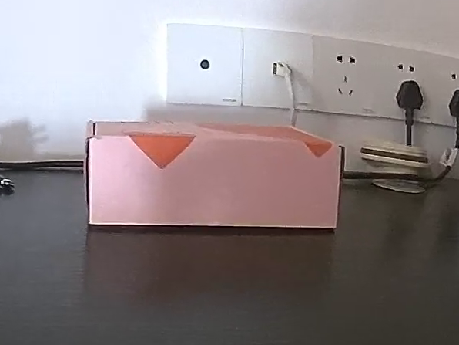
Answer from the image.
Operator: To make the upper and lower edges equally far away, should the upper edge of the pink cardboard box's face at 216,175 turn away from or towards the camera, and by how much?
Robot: turn it 6 degrees away from the camera
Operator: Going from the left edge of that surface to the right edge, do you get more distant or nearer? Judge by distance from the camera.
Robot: more distant
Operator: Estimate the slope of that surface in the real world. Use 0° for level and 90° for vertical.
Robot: 85 degrees
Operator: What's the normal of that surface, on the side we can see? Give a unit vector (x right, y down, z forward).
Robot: [0.22, 0.10, -0.97]
